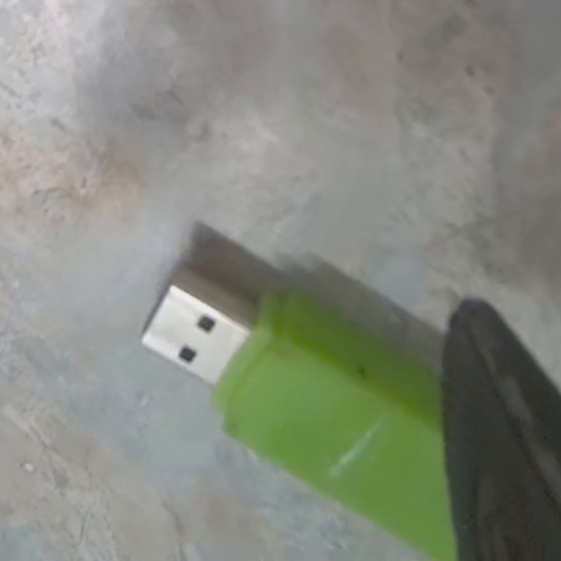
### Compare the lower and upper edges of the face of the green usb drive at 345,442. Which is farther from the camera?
the lower edge

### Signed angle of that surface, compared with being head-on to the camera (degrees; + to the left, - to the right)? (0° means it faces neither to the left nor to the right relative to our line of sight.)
8

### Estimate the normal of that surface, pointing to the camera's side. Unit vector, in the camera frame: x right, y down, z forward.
[-0.13, 0.70, -0.70]

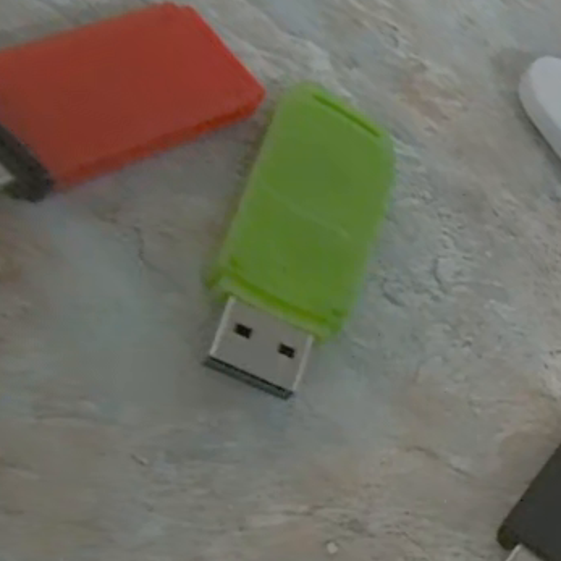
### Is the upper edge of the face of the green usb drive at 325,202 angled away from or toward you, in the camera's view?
away from me

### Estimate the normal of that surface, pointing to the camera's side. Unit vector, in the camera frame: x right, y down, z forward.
[0.35, -0.40, -0.85]

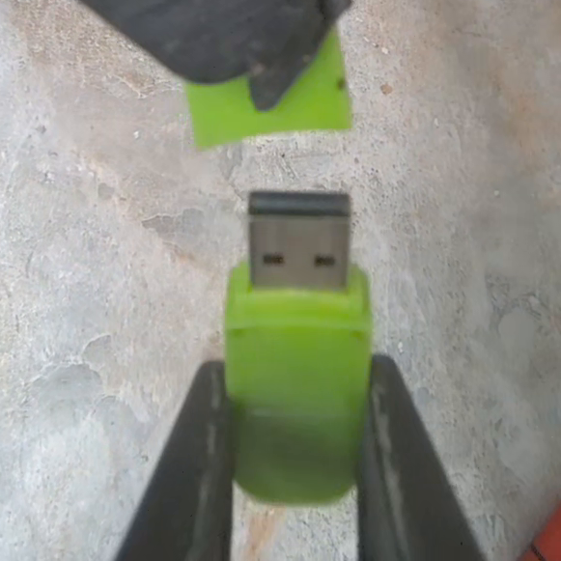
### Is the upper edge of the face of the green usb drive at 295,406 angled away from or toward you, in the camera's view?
toward me

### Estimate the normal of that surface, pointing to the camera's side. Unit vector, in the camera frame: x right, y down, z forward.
[-0.05, 0.53, -0.84]

